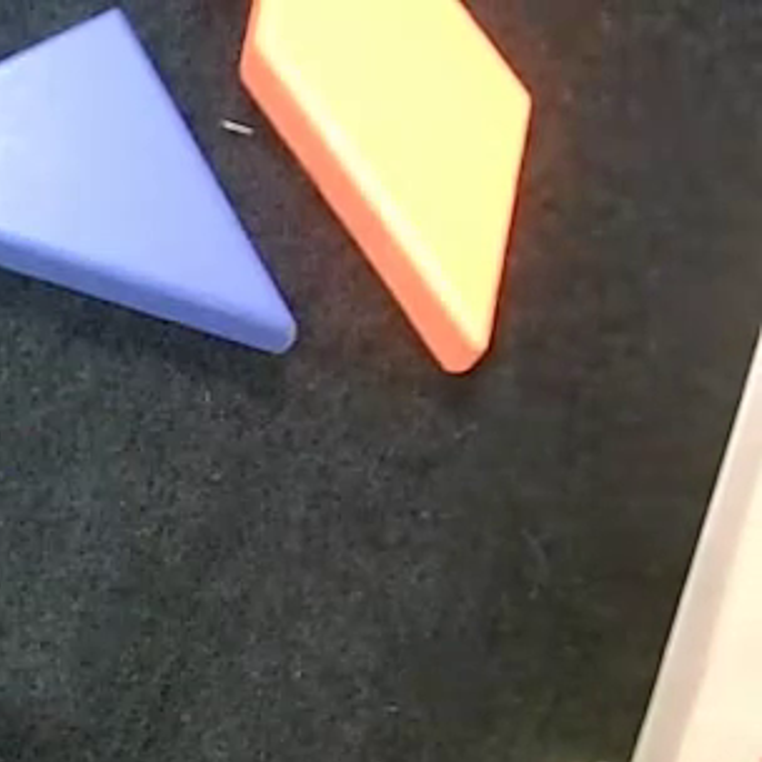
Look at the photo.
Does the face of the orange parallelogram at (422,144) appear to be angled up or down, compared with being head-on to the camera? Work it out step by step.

Normal (right, down, forward): (0.30, -0.27, -0.92)
Result: up

